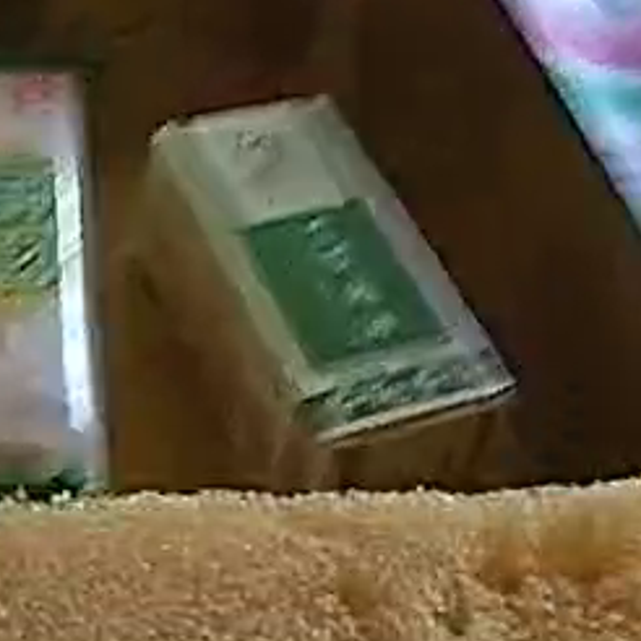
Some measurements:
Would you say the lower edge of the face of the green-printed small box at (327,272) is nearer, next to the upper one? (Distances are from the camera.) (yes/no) Yes
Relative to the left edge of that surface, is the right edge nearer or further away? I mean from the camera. Further away
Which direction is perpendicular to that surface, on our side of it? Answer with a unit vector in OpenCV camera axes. x=0.15, y=-0.67, z=-0.73
